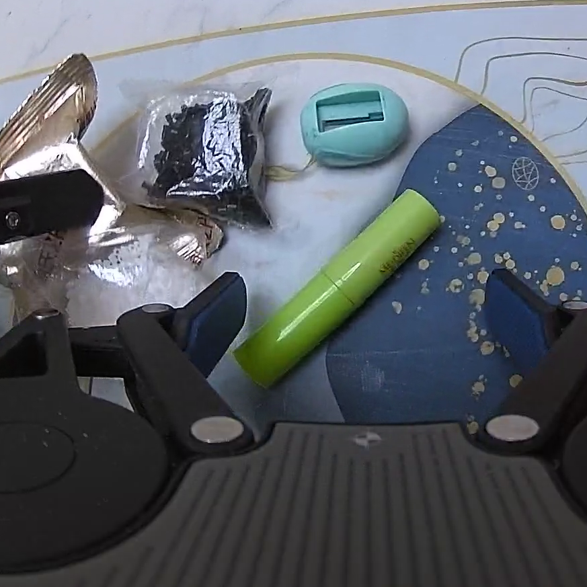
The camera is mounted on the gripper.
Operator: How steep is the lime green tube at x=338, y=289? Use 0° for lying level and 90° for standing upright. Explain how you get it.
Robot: Ends: left x=248, y=374; right x=427, y=201
Axis, right to left (right, down, forward): x=-0.72, y=0.69, z=0.10
Up: x=-0.25, y=-0.20, z=-0.95
Result: 3°
